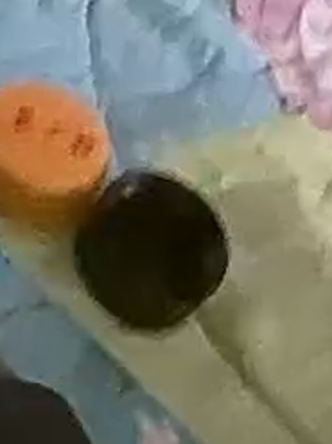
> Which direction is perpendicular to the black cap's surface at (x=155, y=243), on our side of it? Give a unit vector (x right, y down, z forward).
[0.47, -0.38, -0.80]
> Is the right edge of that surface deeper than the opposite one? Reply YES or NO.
YES
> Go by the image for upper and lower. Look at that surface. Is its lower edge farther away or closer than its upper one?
Closer
